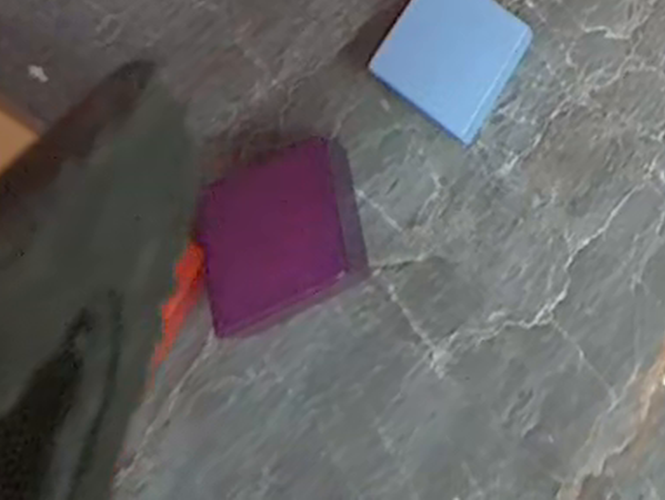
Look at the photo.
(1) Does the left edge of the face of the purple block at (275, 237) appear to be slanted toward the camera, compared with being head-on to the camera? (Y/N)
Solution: N
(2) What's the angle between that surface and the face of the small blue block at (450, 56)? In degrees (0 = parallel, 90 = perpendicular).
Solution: 2 deg.
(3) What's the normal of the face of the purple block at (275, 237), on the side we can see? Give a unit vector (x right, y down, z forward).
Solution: x=-0.19, y=-0.05, z=-0.98
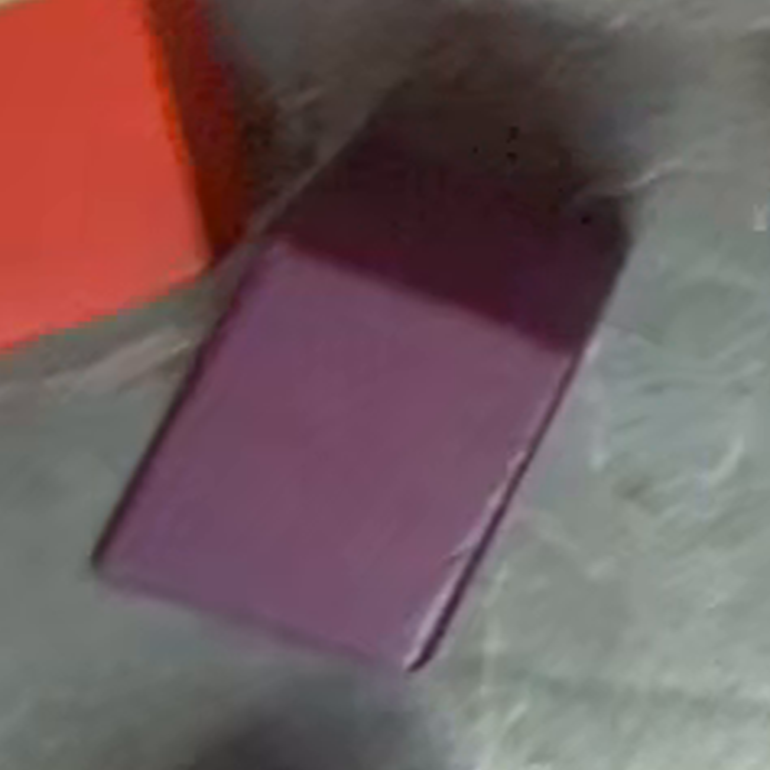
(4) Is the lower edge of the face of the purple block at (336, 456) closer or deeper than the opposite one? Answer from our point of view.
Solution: Deeper.
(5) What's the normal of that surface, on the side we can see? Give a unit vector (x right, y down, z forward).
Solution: x=-0.20, y=0.32, z=-0.93
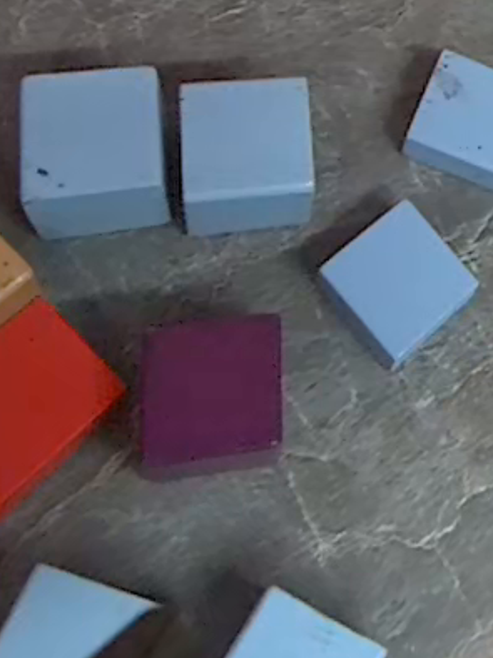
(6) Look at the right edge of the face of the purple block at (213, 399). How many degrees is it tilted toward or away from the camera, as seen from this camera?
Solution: 0 deg.
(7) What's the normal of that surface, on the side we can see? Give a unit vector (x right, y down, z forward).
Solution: x=0.01, y=-0.22, z=-0.97
